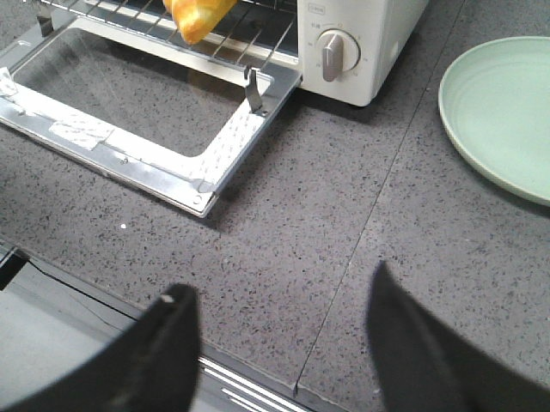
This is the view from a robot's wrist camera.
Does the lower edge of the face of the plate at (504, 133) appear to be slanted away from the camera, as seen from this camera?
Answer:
Nope.
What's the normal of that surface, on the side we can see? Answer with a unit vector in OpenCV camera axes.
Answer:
x=-0.02, y=-0.53, z=-0.85
